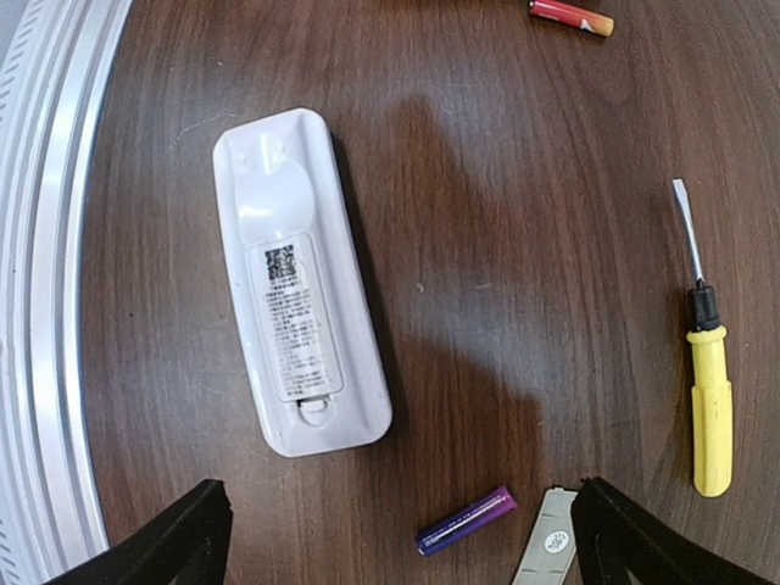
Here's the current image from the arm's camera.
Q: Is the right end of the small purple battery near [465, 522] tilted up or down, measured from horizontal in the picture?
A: Up.
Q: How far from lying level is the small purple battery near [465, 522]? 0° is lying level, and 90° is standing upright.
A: 1 degree.
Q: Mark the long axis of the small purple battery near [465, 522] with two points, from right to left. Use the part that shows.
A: [511, 495] and [417, 547]
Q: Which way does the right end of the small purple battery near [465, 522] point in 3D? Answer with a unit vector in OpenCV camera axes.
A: (0.85, -0.52, 0.00)
